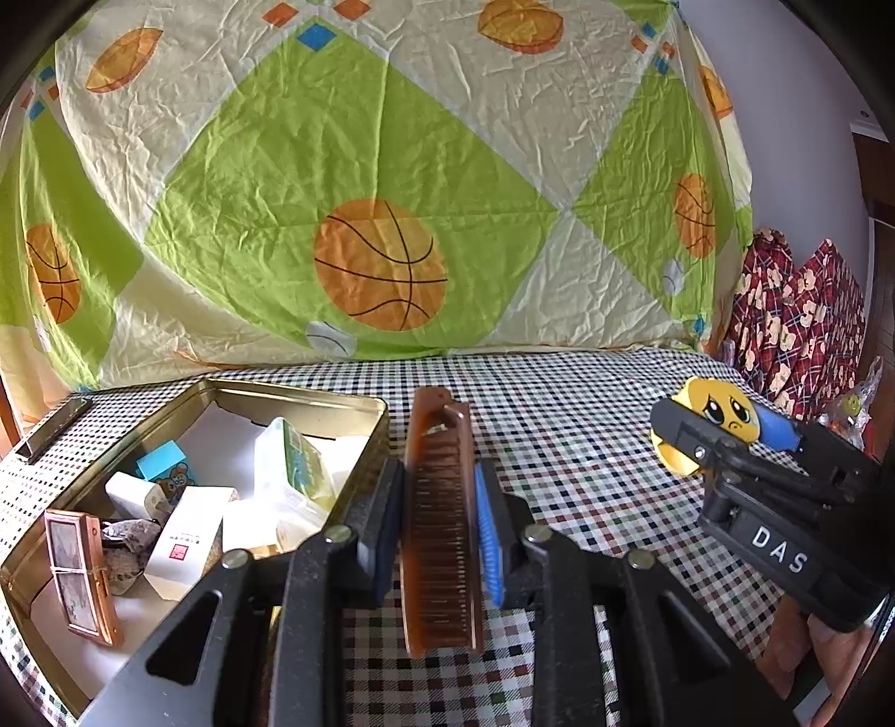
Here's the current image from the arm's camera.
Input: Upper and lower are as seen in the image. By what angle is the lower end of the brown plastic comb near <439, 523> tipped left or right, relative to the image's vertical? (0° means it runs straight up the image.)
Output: Right by 2°
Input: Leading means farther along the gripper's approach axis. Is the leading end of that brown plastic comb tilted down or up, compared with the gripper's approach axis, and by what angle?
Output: Up by 40°
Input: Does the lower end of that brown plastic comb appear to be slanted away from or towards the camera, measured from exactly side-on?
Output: Towards
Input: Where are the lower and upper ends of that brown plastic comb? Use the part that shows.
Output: <444, 657> and <435, 387>
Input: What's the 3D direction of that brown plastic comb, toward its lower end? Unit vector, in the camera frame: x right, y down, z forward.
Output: x=0.05, y=0.79, z=-0.62
